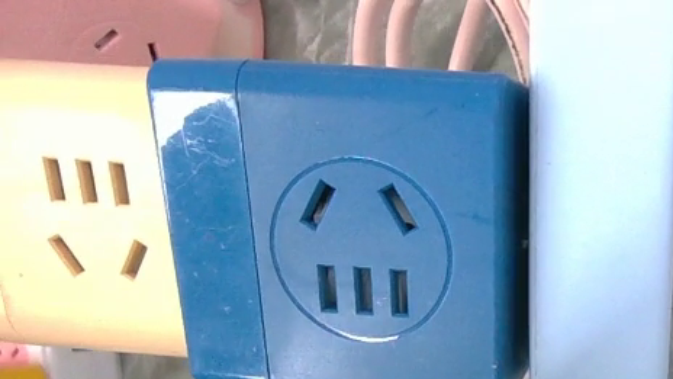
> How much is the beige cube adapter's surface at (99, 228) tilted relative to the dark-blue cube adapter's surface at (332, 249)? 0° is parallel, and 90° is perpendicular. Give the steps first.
Normal (right, down, forward): (-0.48, 0.07, -0.88)
Other normal: (-0.45, 0.07, -0.89)
Result: 2°
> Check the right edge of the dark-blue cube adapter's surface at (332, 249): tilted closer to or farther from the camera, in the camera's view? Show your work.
Normal (right, down, forward): (-0.45, 0.07, -0.89)
Result: closer to the camera
